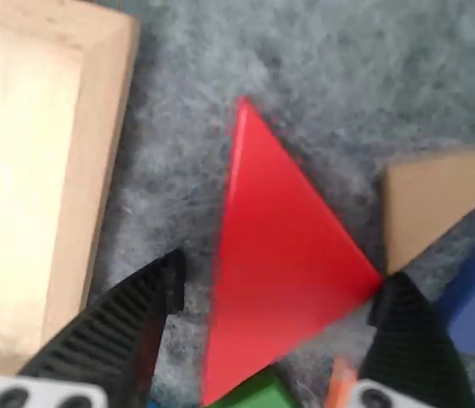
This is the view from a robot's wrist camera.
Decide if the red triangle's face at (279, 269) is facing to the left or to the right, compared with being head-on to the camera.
right
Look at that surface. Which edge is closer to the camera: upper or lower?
upper
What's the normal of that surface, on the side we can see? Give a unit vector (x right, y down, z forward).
(0.08, 0.37, -0.92)
